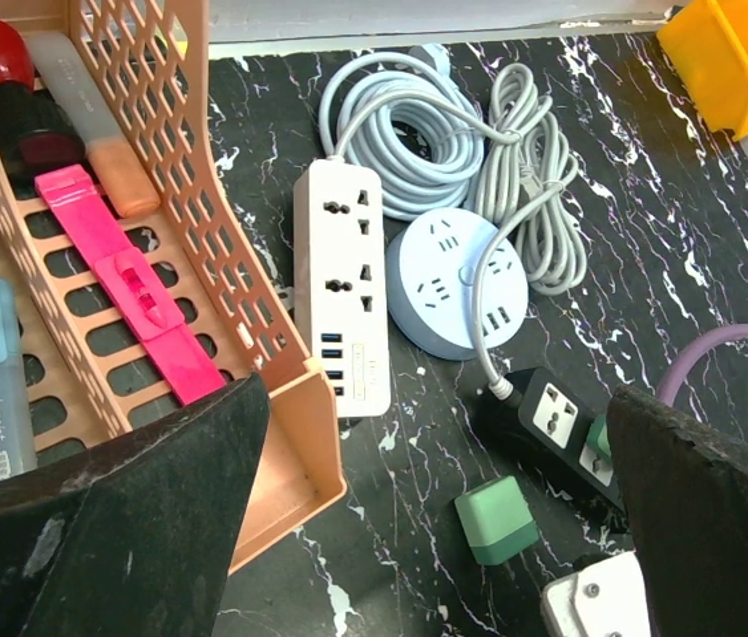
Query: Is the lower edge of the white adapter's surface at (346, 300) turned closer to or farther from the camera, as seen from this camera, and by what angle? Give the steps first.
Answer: Normal (right, down, forward): x=0.41, y=-0.19, z=-0.89
Result: 14 degrees closer
